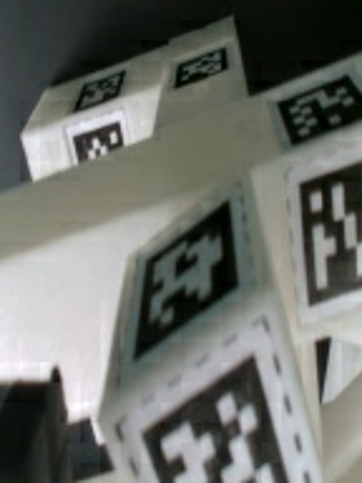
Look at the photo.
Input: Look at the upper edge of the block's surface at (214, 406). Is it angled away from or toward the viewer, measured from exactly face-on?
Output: toward
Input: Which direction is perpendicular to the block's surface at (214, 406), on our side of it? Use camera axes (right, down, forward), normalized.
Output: [-0.02, 0.42, -0.91]
